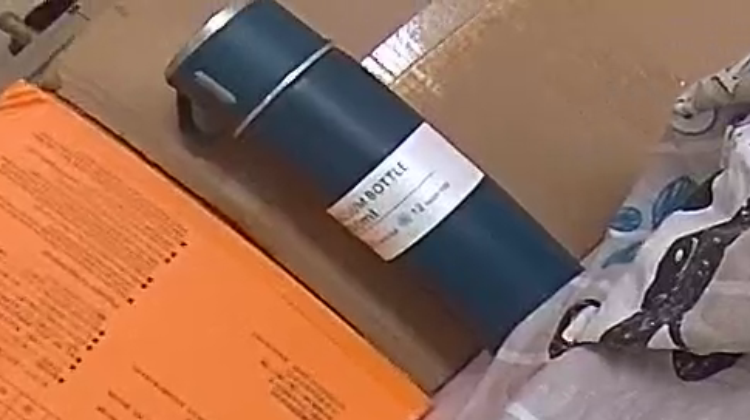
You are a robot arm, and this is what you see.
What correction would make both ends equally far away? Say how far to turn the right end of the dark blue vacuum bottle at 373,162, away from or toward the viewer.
Turn it 2 deg toward the viewer.
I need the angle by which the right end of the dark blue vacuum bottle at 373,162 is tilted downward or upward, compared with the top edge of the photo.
39 deg downward.
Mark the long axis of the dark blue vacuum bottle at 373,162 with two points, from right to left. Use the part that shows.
539,307 and 198,30
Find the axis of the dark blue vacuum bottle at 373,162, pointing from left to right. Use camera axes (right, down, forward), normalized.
[0.73, 0.68, 0.06]
